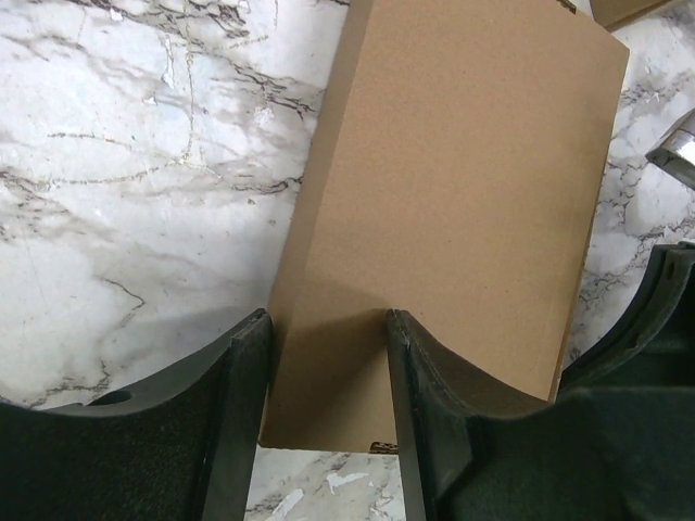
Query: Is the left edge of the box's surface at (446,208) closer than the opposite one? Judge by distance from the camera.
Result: Yep
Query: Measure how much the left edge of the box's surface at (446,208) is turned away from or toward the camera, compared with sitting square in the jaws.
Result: 24° toward
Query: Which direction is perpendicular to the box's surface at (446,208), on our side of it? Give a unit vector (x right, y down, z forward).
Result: (0.40, 0.04, -0.91)
